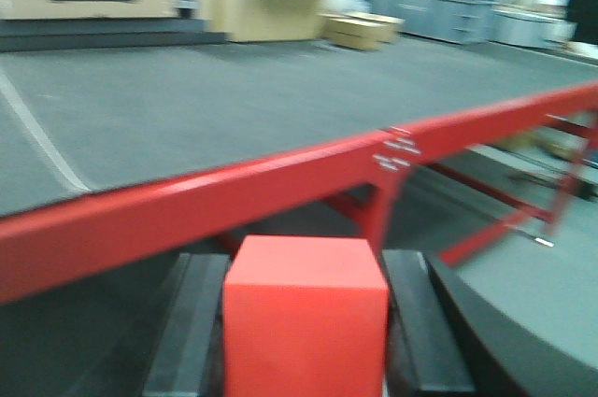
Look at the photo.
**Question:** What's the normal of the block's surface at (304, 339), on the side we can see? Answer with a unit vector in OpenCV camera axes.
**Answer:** (0.00, 0.27, -0.96)

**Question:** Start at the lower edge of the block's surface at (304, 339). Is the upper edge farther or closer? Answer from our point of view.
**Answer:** closer

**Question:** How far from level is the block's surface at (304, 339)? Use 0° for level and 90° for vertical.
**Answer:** 76°

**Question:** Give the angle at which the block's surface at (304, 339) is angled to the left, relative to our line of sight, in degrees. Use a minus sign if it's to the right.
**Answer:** -1

